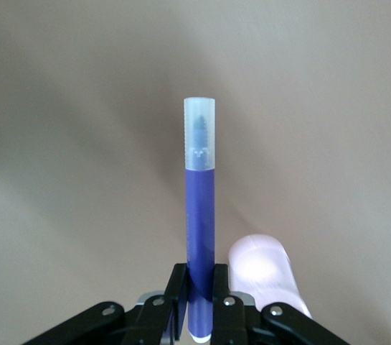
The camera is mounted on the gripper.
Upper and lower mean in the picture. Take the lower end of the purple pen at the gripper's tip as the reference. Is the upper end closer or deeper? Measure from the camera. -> Closer.
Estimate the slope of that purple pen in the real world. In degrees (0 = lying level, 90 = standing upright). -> 18°.
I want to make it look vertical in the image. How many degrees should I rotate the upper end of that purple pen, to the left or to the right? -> Turn it to the right by 1°.
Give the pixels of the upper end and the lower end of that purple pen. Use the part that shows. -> (199, 97) and (202, 343)
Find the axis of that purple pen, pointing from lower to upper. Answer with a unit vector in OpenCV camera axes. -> [-0.01, -0.99, -0.14]
